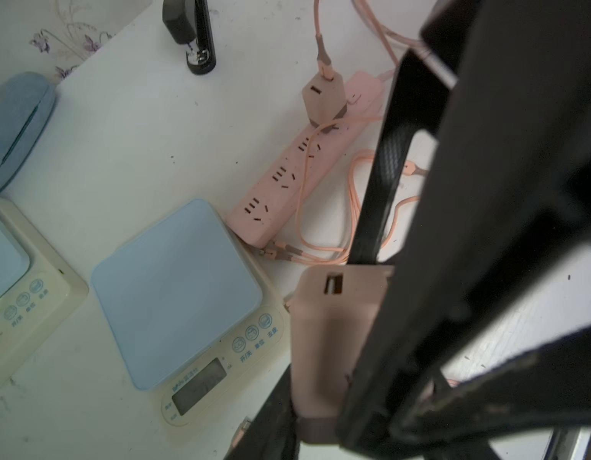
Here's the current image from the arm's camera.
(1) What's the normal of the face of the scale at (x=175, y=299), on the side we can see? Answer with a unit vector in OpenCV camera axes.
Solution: [-0.23, -0.29, -0.93]
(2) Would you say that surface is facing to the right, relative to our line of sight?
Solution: no
